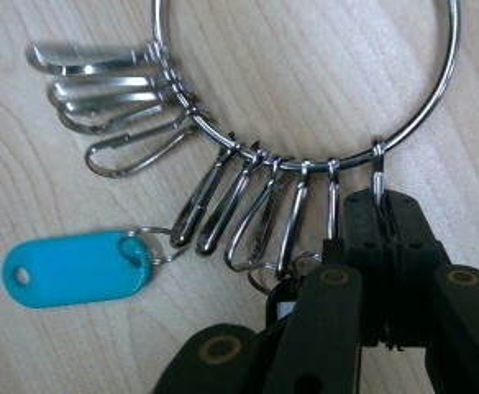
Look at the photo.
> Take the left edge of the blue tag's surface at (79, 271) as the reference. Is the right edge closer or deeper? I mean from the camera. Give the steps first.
Normal (right, down, forward): x=-0.24, y=0.10, z=-0.97
Result: closer
